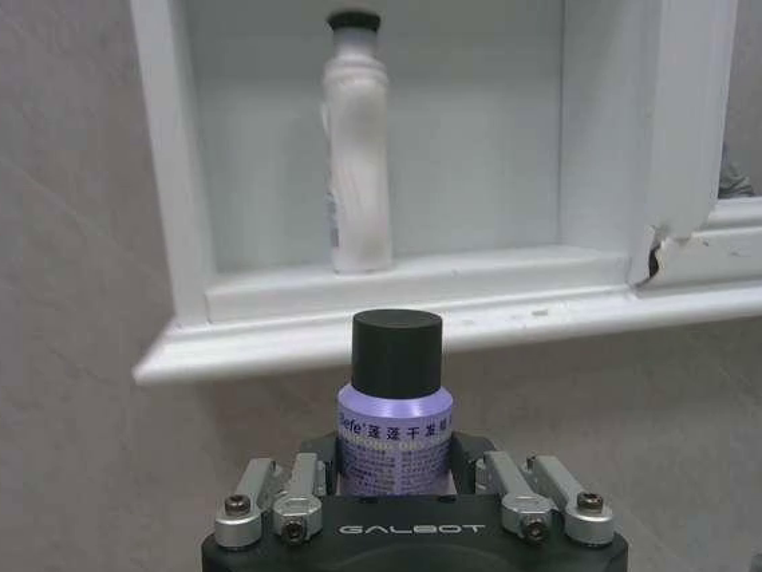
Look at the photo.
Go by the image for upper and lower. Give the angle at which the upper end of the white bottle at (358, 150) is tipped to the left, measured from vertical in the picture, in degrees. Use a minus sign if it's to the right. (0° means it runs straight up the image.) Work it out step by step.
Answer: Ends: upper (351, 10); lower (364, 271)
Result: 3
